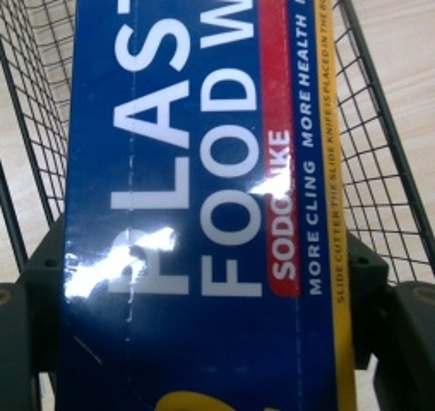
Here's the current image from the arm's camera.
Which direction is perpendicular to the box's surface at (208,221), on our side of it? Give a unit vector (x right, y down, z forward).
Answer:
(0.06, -0.11, -0.99)
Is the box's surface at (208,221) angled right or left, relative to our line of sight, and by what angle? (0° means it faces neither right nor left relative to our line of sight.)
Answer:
Right by 2°.
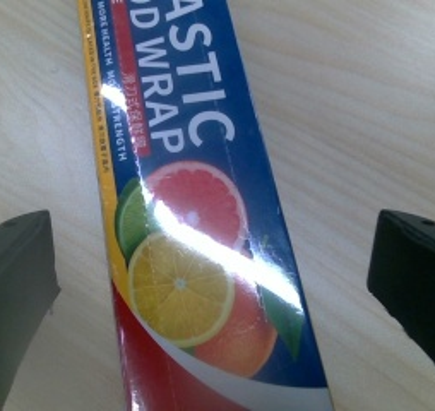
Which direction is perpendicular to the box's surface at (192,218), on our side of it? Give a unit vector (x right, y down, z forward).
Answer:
(0.08, -0.26, -0.96)
